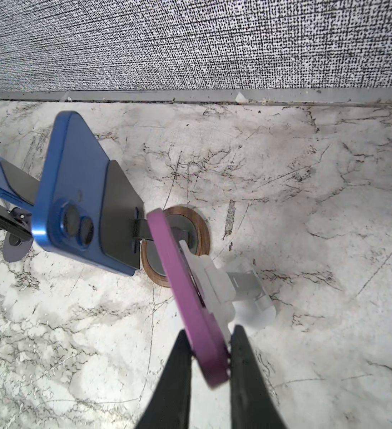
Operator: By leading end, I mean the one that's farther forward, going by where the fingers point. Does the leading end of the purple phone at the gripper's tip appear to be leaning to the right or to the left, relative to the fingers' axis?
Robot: to the left
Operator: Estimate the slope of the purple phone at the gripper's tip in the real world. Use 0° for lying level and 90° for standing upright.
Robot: 7 degrees
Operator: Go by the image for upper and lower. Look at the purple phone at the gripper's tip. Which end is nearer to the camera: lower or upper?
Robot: the lower end
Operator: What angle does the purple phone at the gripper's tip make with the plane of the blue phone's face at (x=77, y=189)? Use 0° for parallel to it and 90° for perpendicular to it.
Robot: 24 degrees
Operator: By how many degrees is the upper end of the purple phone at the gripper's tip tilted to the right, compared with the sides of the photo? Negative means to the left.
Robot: -23
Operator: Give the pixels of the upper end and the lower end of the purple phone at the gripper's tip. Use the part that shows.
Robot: (x=152, y=211) and (x=224, y=382)
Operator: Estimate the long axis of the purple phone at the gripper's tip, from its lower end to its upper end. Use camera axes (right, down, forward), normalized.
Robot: [-0.44, -0.83, 0.35]
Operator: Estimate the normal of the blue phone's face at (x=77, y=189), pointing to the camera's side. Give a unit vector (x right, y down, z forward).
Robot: [1.00, -0.06, -0.06]
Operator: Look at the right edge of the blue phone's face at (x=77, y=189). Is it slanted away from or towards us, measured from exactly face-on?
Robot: away from us
